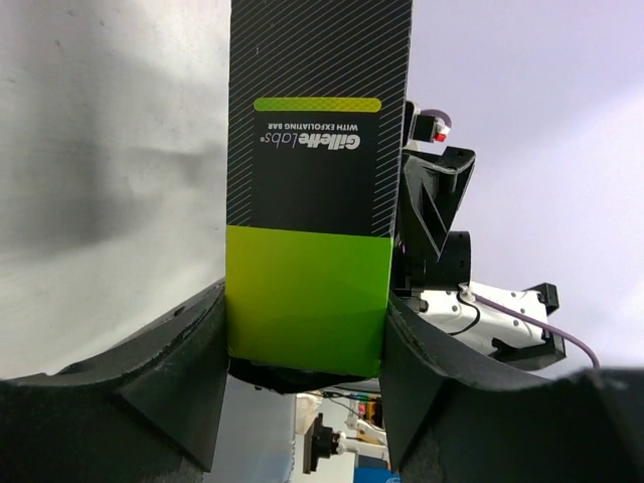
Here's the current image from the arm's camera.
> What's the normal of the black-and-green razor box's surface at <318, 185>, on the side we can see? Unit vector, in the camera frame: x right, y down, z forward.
(-0.17, 0.12, -0.98)
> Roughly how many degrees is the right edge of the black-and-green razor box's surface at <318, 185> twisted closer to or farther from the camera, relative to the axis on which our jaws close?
Closer by 9°
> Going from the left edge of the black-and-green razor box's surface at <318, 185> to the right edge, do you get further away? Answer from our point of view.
No
